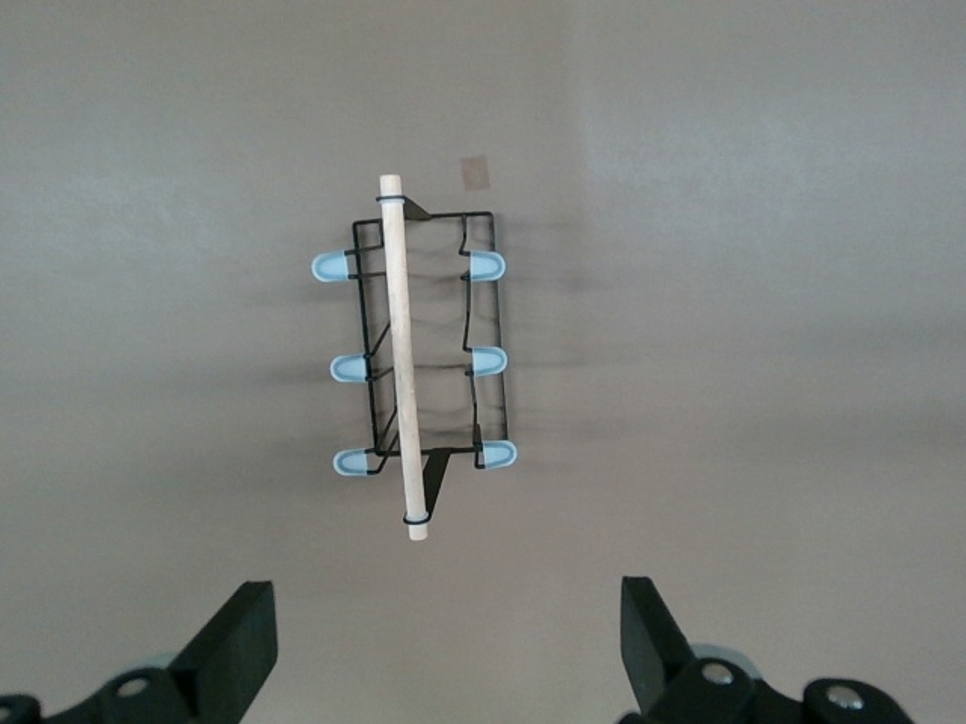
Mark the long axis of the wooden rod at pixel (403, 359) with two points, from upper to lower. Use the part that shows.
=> (389, 175) and (417, 541)
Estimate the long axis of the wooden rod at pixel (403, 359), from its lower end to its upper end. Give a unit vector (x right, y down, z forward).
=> (-0.07, -1.00, -0.06)
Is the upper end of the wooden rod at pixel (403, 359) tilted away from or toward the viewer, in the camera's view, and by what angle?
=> 3° toward the viewer
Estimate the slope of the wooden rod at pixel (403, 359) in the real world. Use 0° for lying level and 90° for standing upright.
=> 6°
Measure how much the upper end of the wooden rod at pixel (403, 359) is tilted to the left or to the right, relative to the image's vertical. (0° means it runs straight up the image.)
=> 4° to the left
